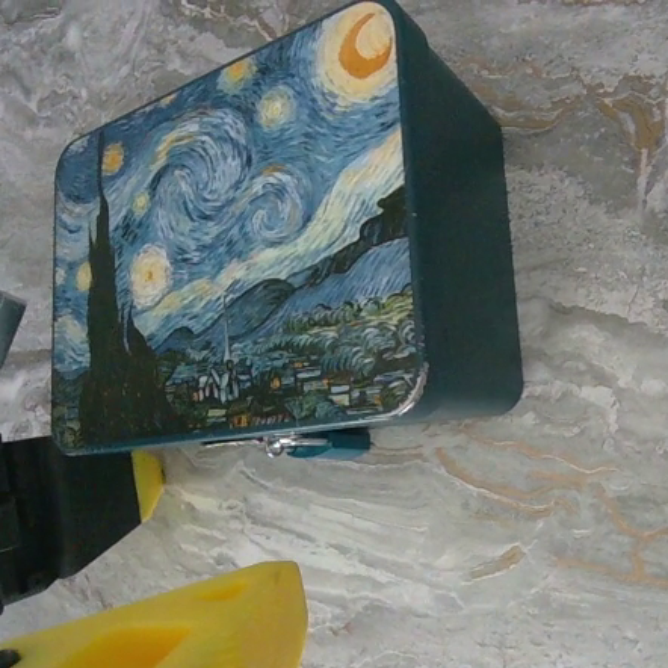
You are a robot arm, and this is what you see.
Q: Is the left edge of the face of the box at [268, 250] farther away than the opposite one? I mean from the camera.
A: yes
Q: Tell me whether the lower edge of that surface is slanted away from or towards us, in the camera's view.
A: towards us
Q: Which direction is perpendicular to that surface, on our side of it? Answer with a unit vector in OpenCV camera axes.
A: x=-0.65, y=-0.12, z=-0.75
